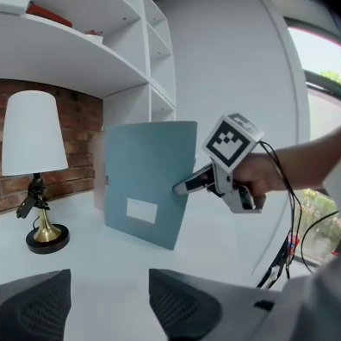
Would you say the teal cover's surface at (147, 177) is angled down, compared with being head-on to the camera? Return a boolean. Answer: True
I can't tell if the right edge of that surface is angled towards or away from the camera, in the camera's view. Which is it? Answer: Towards the camera.
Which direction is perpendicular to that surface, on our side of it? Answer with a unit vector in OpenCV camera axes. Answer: [-0.18, 0.12, -0.98]
